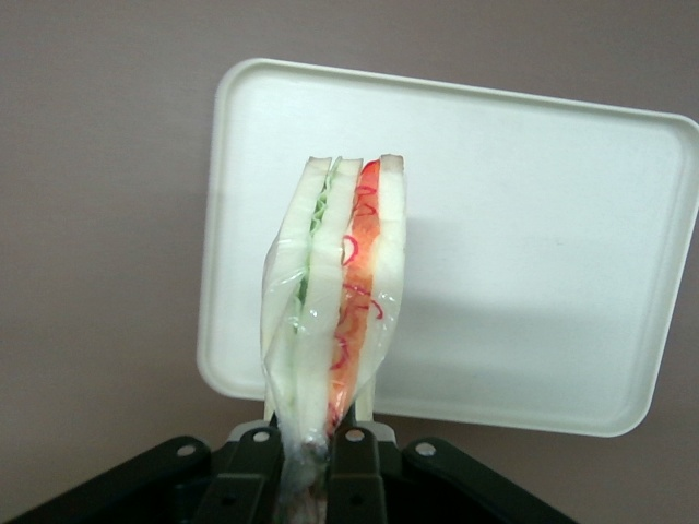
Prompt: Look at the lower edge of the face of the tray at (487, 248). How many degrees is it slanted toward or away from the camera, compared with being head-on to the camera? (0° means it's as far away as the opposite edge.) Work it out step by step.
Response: Normal (right, down, forward): [0.00, 0.13, -0.99]
Result: 6° away

